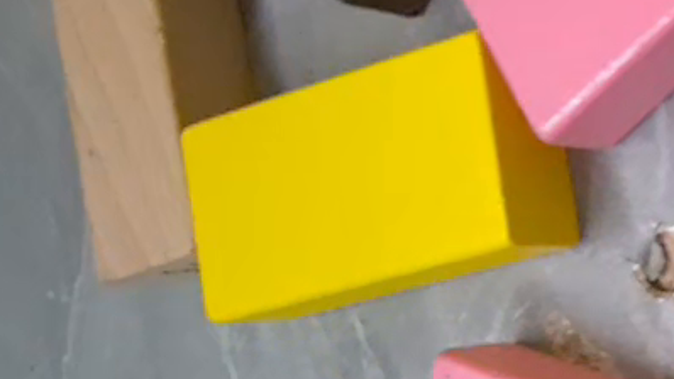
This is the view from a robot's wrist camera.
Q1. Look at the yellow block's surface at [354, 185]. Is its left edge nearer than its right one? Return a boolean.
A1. false

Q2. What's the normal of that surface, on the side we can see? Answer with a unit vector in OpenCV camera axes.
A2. (-0.76, -0.02, -0.66)

